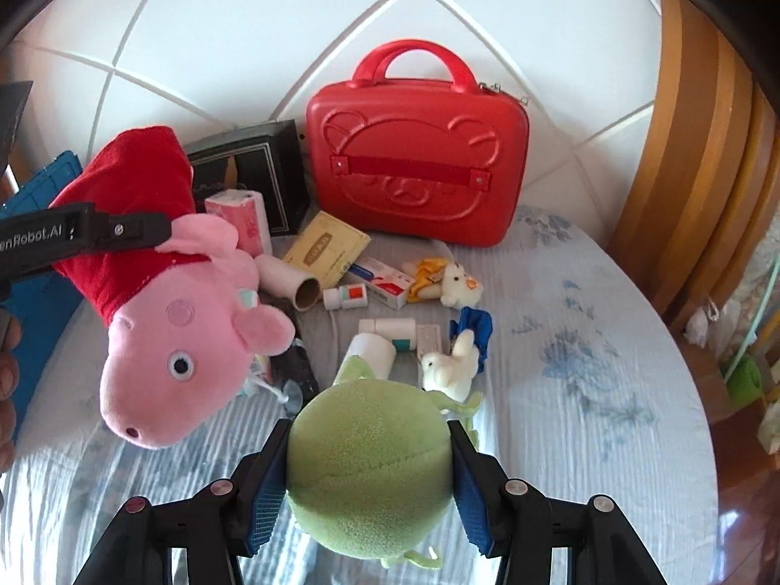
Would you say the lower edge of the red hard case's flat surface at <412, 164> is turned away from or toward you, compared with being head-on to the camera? Away.
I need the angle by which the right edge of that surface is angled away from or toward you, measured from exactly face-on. Toward by 12°.
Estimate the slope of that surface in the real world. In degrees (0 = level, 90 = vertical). 87°.
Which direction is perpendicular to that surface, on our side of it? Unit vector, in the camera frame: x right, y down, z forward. x=-0.26, y=0.64, z=-0.73
